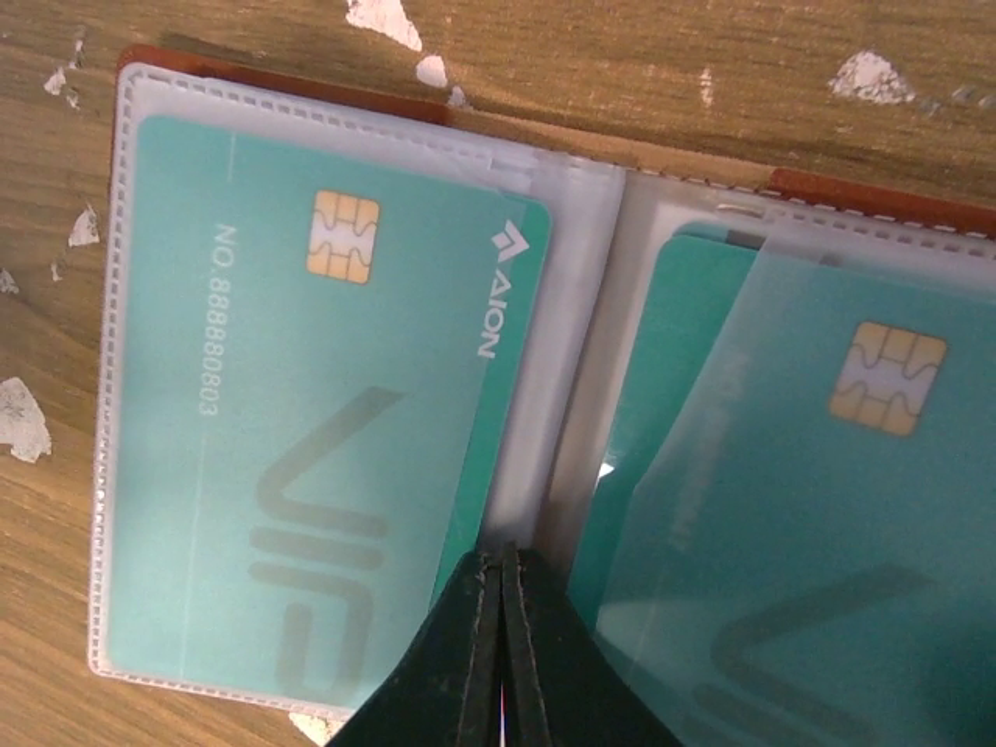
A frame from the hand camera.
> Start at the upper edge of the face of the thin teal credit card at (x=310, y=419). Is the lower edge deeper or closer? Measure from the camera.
Deeper.
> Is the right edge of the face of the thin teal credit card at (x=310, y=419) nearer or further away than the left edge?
Nearer.
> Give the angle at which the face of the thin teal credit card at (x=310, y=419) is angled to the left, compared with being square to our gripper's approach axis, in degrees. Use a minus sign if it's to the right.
6
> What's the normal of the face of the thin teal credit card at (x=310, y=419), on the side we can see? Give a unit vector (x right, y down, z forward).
(-0.11, 0.22, -0.97)
